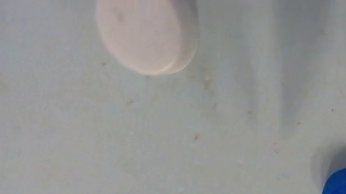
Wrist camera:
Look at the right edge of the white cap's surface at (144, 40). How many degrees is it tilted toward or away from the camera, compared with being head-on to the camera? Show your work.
Normal (right, down, forward): x=-0.50, y=0.19, z=-0.85
Result: Toward the camera by 33°
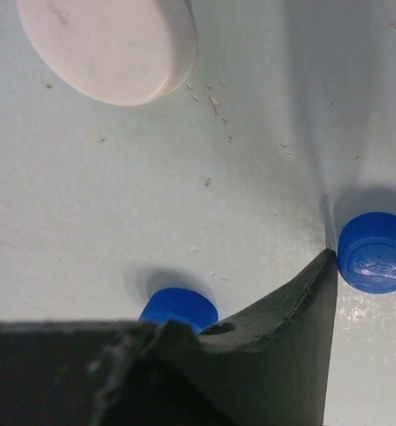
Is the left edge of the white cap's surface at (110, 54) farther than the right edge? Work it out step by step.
Normal (right, down, forward): x=-0.37, y=0.55, z=-0.75
Result: Yep
